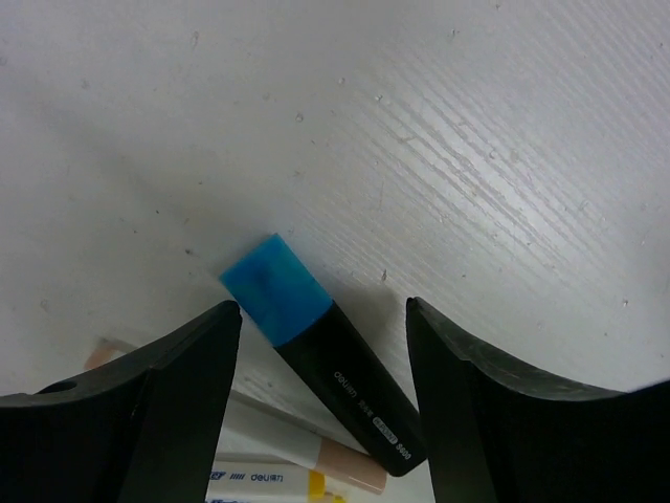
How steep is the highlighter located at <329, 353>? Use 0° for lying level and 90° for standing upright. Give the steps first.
Ends: upper <246, 254>; lower <421, 462>
Axis, lower to upper (right, down, forward): x=-0.62, y=-0.77, z=-0.13
Up: x=0.07, y=0.15, z=-0.99
Result: 2 deg
